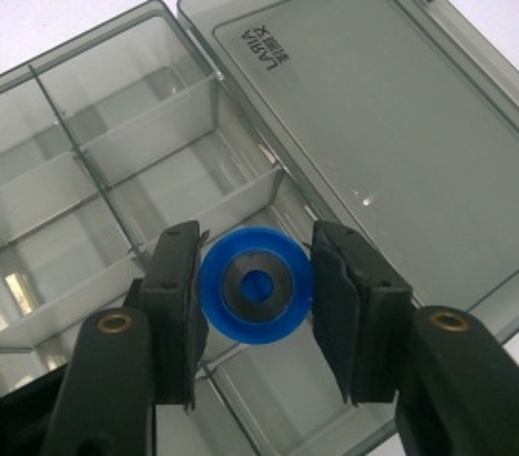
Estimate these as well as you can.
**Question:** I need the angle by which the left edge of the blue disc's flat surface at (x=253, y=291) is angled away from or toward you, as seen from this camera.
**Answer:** 13 degrees toward

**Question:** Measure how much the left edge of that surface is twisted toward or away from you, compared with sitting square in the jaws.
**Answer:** 8 degrees toward

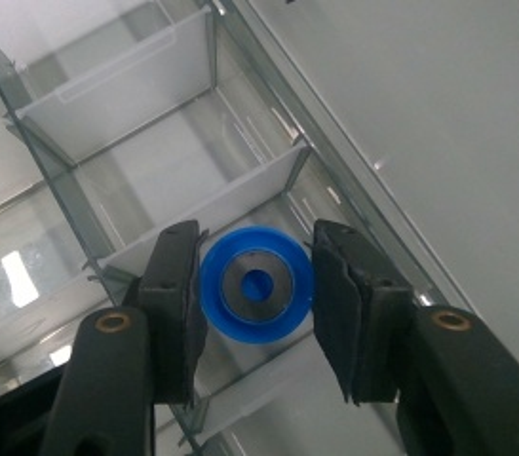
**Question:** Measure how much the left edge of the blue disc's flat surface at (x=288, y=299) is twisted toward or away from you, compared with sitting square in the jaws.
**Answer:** 3 degrees away

